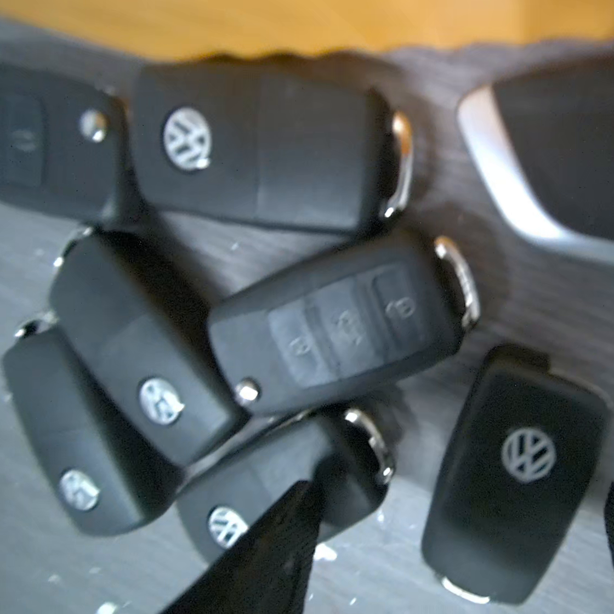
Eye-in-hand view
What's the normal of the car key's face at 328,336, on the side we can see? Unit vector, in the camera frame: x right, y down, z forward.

x=-0.55, y=0.26, z=-0.79

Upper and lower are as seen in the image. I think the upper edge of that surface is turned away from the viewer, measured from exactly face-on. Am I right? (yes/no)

No

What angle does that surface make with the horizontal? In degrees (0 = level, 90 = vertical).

1 degree

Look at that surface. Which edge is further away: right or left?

The left edge

